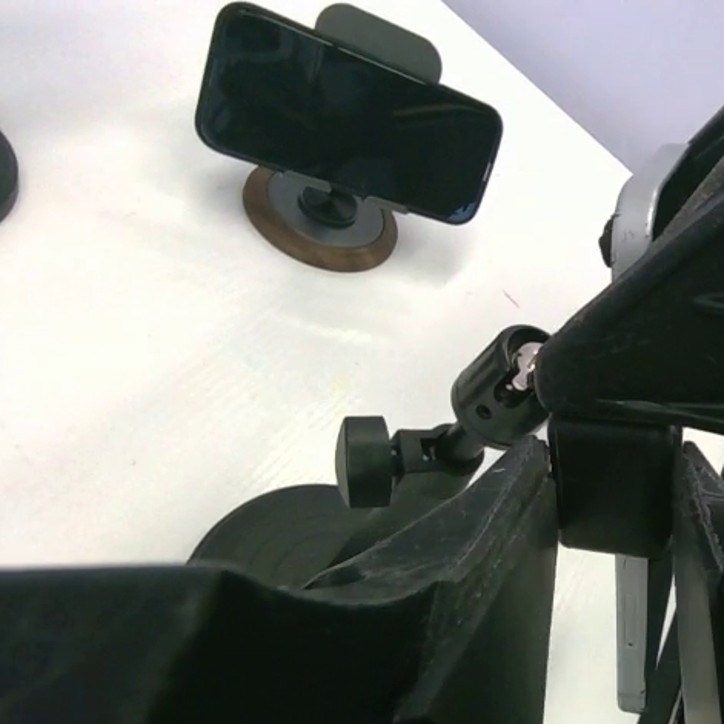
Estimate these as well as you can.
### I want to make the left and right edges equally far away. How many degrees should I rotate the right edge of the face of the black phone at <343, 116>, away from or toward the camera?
turn it toward the camera by 7°

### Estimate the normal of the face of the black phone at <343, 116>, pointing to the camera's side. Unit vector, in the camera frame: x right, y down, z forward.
x=0.15, y=0.37, z=-0.92

